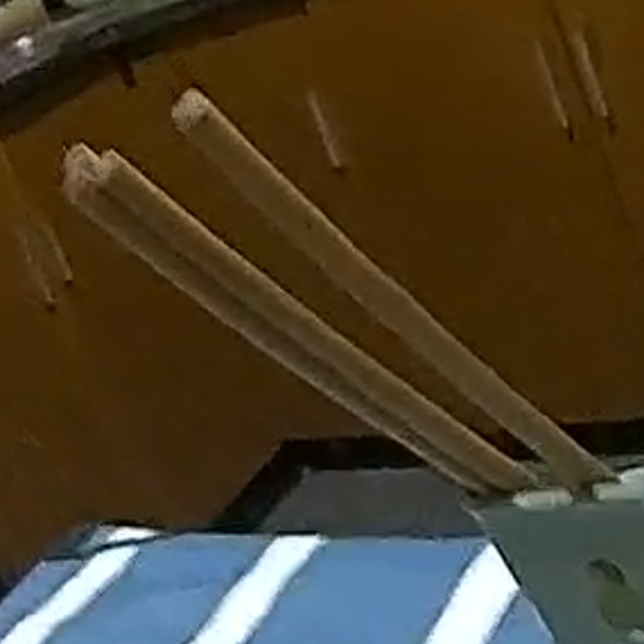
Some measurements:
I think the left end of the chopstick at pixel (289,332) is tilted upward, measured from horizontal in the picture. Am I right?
Yes

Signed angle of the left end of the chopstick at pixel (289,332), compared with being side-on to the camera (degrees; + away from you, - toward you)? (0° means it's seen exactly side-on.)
-20

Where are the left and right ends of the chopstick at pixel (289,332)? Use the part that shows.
(67,151) and (523,499)

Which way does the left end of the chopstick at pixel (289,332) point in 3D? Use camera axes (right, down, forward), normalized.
(-0.76, -0.54, -0.35)

